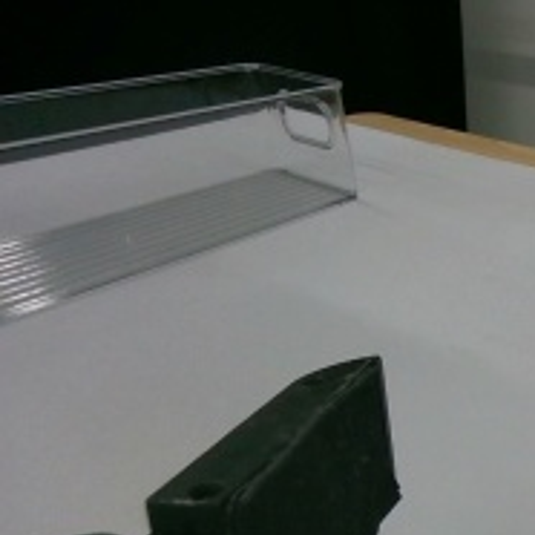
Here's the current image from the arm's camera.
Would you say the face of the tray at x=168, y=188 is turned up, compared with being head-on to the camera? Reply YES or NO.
NO
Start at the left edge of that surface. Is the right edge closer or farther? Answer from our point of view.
Farther
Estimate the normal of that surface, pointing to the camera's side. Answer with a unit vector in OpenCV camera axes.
x=0.52, y=0.31, z=-0.79
